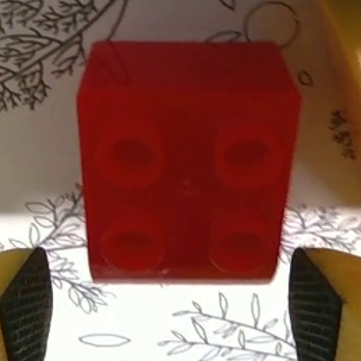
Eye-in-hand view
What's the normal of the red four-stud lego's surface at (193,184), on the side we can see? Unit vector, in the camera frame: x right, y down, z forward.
[0.04, 0.58, -0.81]
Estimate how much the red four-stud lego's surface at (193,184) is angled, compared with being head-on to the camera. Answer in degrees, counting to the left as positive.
-4
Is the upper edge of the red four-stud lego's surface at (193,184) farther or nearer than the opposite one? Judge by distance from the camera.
Nearer.
